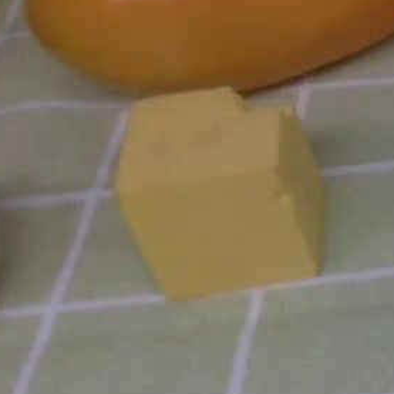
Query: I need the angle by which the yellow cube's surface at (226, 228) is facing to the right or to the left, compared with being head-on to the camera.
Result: 6 degrees left
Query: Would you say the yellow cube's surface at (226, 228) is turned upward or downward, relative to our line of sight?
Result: down
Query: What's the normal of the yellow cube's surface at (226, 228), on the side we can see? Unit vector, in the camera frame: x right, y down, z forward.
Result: [-0.10, 0.65, -0.76]
